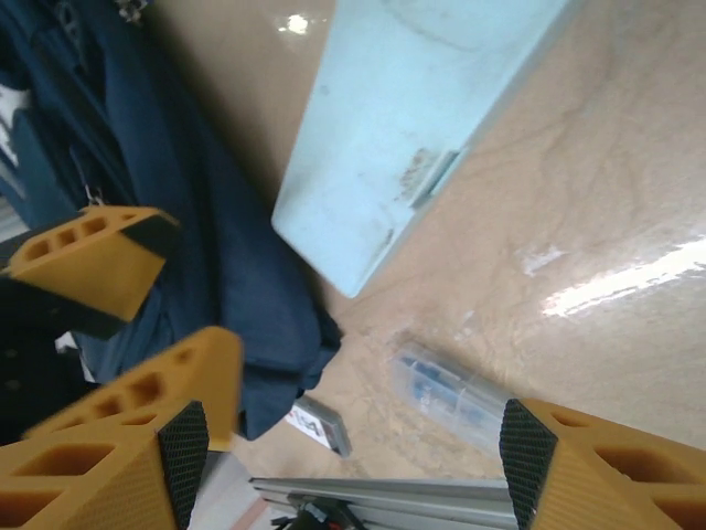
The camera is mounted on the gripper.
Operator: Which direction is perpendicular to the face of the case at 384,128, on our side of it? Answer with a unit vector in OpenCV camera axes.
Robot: [-0.62, 0.53, -0.58]
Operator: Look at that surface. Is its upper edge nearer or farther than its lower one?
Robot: Nearer
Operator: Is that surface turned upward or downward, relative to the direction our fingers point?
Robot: Down
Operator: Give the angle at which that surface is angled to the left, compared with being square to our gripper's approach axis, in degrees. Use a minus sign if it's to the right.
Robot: 39
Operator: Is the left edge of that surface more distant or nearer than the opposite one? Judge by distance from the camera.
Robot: More distant
